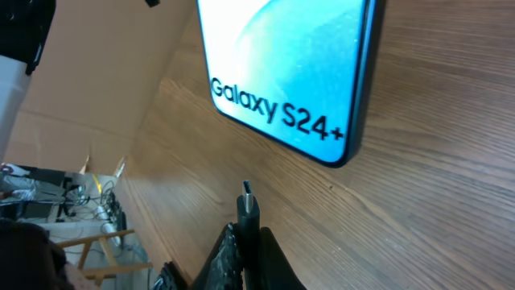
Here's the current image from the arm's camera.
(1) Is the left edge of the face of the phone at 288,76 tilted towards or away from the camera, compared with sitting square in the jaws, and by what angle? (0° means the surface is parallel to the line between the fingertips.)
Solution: 47 degrees away
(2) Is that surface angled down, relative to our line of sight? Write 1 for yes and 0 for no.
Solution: 1
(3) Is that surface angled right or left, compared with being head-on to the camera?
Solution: left
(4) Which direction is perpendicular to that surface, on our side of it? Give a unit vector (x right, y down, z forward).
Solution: x=-0.74, y=0.40, z=-0.54
